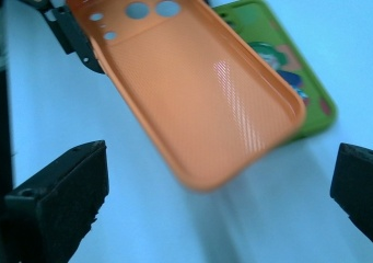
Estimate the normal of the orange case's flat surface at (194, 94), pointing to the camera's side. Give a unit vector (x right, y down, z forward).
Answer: x=-0.06, y=-0.39, z=-0.92
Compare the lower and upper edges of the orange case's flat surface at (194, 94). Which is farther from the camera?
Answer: Upper
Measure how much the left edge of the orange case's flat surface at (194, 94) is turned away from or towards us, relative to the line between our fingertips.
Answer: Away by 2°
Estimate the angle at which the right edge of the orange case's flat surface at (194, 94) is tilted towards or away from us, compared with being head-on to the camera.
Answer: Towards by 2°
